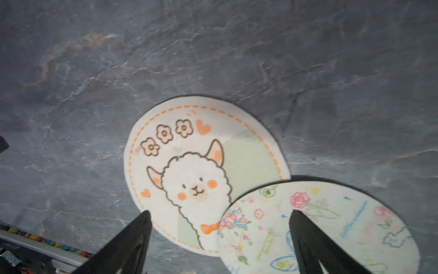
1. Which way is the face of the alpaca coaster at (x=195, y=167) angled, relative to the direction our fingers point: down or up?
up
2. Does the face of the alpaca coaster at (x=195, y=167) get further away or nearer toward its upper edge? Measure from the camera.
nearer
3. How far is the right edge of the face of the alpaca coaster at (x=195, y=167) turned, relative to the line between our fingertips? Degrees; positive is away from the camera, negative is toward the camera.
-12
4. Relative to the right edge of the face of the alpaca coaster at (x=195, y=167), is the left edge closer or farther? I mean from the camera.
farther
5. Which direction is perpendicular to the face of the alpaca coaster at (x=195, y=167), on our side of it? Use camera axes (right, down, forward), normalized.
(-0.21, 0.31, -0.93)
